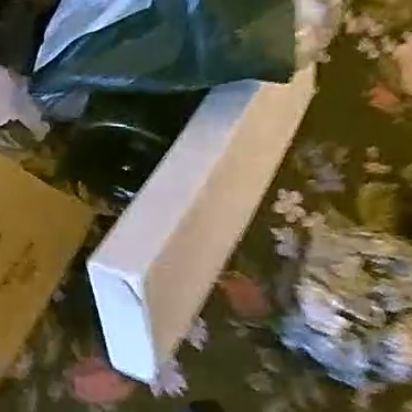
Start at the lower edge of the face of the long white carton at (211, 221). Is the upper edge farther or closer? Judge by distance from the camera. closer
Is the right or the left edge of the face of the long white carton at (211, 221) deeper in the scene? right
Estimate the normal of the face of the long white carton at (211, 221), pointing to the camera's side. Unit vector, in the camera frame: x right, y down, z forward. [0.90, 0.23, -0.37]
